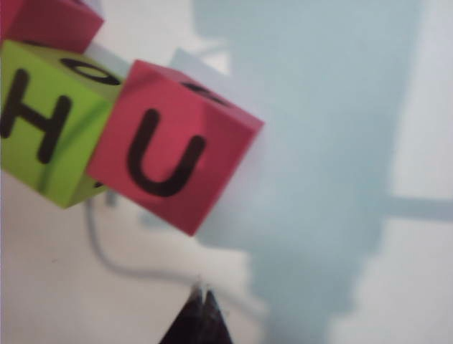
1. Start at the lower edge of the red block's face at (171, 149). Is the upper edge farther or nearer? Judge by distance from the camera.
nearer
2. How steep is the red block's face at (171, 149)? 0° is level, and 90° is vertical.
1°
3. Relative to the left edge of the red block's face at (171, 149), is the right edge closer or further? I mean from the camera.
closer
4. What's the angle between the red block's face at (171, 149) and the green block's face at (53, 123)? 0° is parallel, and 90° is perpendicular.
2°
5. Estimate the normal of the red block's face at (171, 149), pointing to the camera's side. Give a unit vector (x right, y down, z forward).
(-0.20, 0.20, -0.96)
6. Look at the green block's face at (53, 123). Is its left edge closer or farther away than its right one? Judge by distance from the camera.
farther away
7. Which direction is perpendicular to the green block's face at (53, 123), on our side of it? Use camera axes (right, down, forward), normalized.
(-0.18, 0.21, -0.96)
